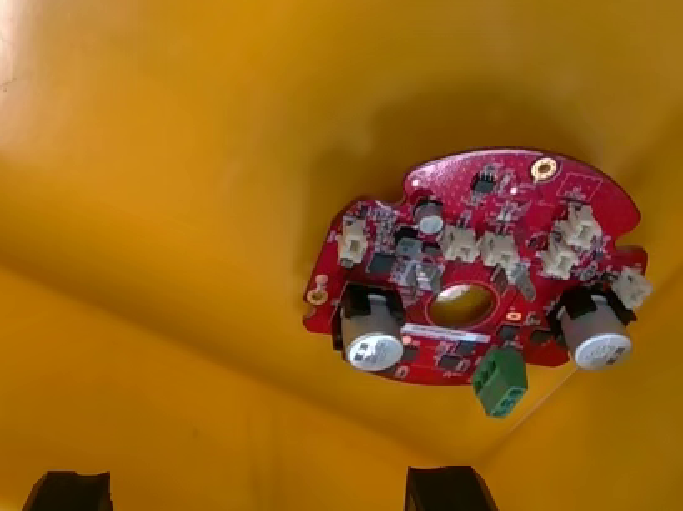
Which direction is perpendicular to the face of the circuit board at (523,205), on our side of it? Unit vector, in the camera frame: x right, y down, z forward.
(0.08, 0.67, -0.74)
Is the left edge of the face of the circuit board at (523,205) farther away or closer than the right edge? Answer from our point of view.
Closer.
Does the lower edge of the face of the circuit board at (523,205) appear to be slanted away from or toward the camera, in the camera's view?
Away from the camera.
